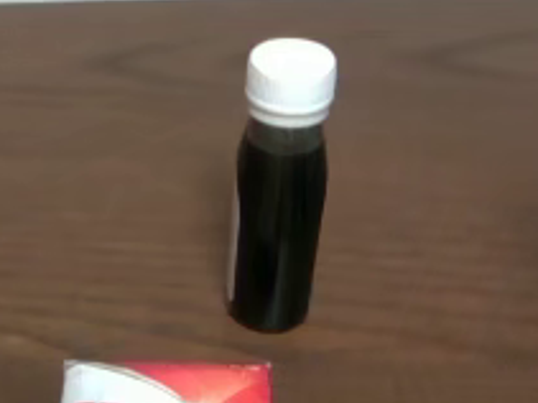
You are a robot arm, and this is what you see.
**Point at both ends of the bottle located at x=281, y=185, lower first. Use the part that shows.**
x=263, y=331 and x=299, y=39

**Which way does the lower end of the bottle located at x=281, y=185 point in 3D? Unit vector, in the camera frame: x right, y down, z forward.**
(-0.10, 0.83, 0.55)

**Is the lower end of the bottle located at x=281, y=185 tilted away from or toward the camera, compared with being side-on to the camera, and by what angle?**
33° away

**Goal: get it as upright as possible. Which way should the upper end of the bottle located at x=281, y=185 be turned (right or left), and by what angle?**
0°

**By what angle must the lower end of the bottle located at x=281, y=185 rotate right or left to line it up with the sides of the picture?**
turn it 7° right

